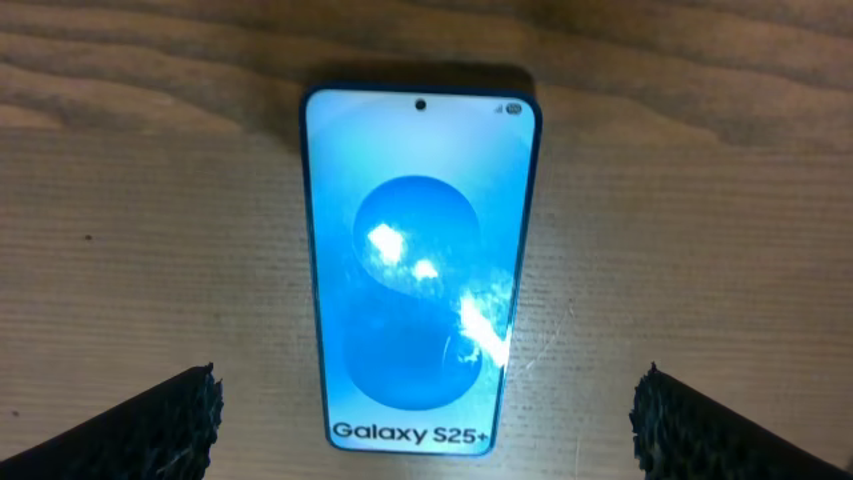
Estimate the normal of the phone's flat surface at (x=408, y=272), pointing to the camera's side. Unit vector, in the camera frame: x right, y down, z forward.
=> (-0.03, 0.41, -0.91)
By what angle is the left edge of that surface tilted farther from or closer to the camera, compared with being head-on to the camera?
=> 4° farther
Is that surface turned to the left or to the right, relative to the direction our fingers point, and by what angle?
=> 1° left
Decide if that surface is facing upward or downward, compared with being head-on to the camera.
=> Down
